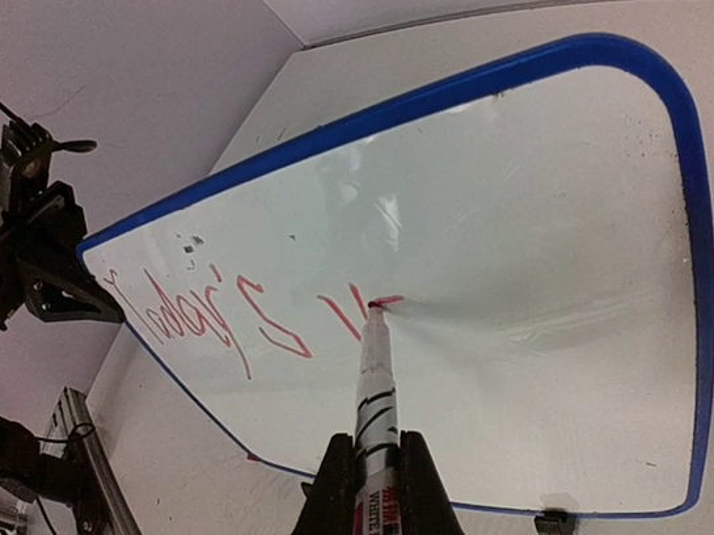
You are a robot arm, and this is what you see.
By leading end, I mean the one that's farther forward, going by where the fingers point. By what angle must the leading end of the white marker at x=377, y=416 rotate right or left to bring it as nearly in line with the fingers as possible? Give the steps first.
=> Ends: upper x=377, y=298; lower x=377, y=534
Axis, lower to upper (right, down, forward): x=0.04, y=-0.41, z=0.91
Fingers: x=0.04, y=-0.53, z=0.84
Result: 0°
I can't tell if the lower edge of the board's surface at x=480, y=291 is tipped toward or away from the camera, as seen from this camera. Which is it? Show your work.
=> Normal (right, down, forward): x=-0.43, y=0.63, z=-0.65
Result: away
